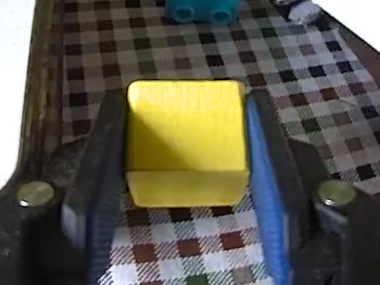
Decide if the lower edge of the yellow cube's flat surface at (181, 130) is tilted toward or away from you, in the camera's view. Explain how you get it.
Normal (right, down, forward): (0.03, -0.19, -0.98)
Result: toward me

